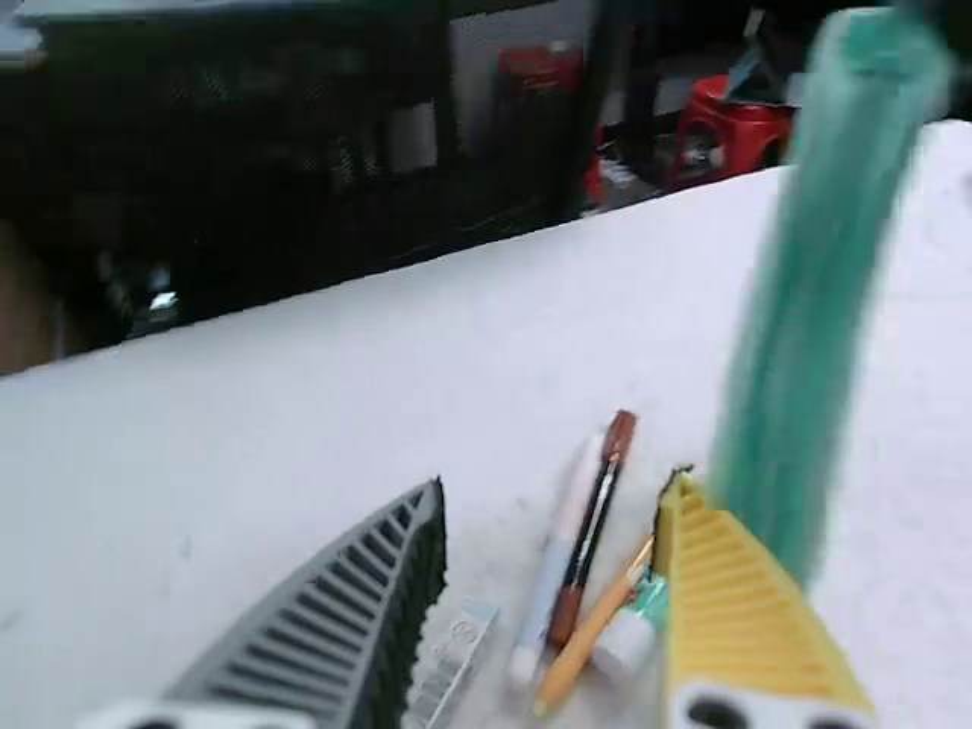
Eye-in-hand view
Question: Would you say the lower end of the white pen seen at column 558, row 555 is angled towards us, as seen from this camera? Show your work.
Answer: Ends: lower column 514, row 689; upper column 598, row 432
Axis, upper to lower (right, down, forward): (-0.33, 0.54, -0.77)
Result: yep

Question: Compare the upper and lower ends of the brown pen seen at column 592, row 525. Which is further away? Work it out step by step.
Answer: Ends: lower column 555, row 646; upper column 627, row 411
Axis, upper to lower (right, down, forward): (-0.35, 0.56, -0.75)
Result: upper

